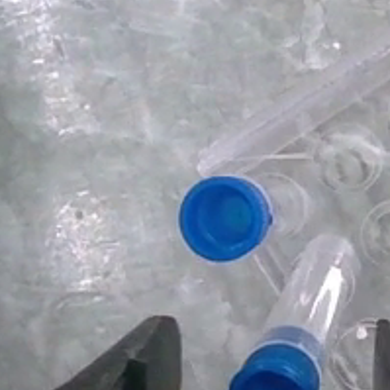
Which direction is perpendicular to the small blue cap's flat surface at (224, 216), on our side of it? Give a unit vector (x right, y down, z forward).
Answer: [-0.09, 0.02, -1.00]
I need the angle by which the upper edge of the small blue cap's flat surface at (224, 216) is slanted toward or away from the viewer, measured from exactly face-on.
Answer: 3° toward
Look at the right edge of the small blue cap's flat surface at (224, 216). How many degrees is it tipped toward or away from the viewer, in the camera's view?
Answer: 3° toward
